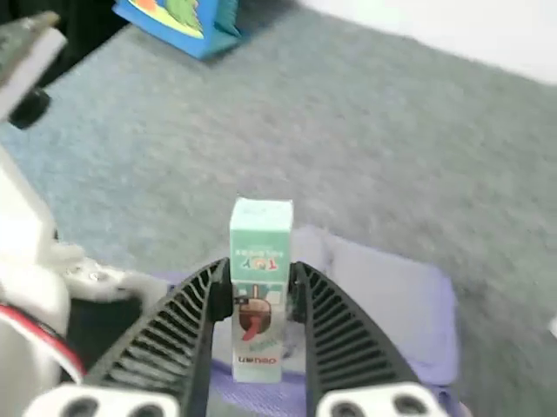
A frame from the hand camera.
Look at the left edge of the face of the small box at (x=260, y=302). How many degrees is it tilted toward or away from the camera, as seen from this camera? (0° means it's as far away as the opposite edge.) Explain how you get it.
Normal (right, down, forward): [-0.05, 0.41, -0.91]
Result: Away from the camera by 7°
